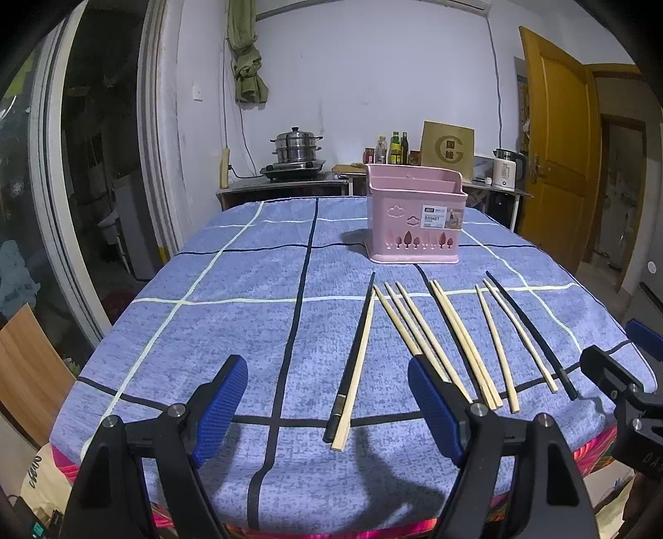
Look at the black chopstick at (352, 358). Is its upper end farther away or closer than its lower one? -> Farther away.
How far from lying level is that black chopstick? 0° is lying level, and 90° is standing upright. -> 0 degrees.
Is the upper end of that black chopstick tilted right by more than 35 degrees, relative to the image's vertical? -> No.
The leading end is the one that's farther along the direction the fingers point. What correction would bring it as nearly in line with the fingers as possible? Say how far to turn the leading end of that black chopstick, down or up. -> Turn it 18 degrees down.
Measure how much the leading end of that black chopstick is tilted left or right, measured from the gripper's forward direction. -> 17 degrees right.
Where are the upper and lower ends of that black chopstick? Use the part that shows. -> (374, 272) and (326, 443)
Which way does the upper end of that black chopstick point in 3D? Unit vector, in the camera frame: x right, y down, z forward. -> (0.26, -0.46, 0.85)
